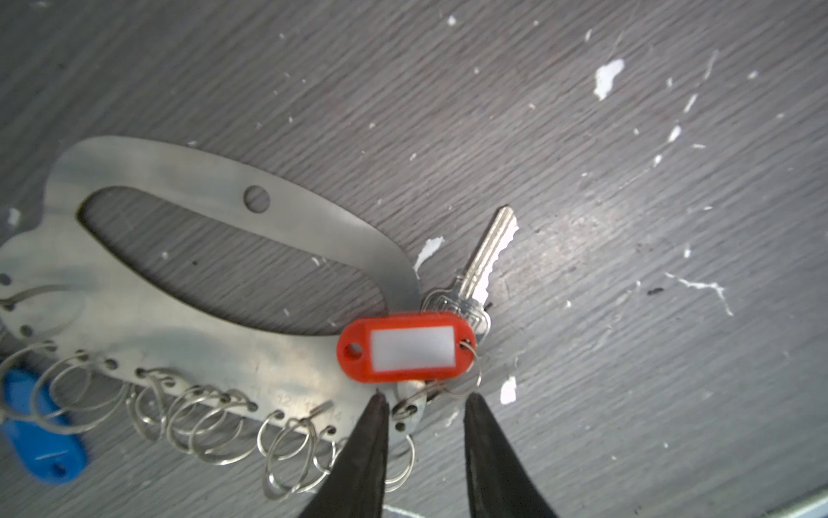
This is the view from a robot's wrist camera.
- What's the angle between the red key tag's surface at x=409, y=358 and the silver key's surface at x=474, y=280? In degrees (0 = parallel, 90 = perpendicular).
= 9 degrees
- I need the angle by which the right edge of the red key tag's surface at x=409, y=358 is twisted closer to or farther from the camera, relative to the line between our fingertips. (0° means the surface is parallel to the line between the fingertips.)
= 1 degree farther
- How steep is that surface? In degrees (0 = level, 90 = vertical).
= 9 degrees
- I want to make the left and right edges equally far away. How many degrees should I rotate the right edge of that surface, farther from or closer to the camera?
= turn it 1 degree farther from the camera
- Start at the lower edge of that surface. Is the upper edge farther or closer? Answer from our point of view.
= closer
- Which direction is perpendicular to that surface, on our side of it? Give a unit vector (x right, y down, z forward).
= x=-0.01, y=0.11, z=-0.99
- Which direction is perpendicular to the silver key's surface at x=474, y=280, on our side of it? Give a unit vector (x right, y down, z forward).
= x=-0.02, y=0.27, z=-0.96
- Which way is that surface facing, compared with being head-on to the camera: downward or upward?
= down
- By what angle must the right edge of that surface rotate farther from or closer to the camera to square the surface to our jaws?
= 0 degrees
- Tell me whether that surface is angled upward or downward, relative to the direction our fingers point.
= up
